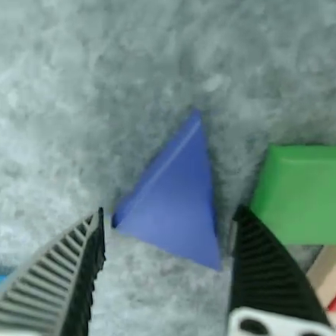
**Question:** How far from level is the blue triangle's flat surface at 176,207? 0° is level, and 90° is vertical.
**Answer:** 1°

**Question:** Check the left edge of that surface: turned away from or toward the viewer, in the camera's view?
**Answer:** toward

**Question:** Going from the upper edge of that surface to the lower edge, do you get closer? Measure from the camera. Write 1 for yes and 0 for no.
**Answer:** 0

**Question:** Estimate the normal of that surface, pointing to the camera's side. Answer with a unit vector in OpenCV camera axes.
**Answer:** (0.09, 0.60, -0.79)

